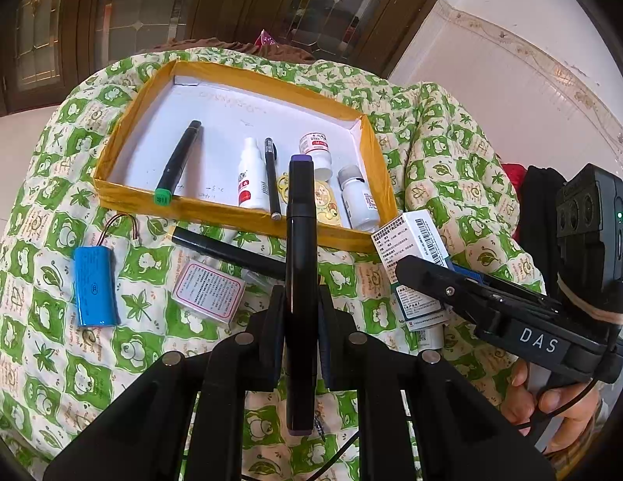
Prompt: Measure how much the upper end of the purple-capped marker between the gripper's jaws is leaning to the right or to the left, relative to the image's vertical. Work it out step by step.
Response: Ends: upper (301, 154); lower (302, 435)
Result: 0 degrees

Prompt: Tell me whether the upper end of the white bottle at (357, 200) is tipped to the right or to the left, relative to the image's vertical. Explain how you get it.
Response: Ends: upper (345, 166); lower (369, 233)
Result: left

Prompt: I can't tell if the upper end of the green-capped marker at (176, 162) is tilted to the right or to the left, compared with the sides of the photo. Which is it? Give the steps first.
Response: Ends: upper (197, 120); lower (159, 205)
Result: right

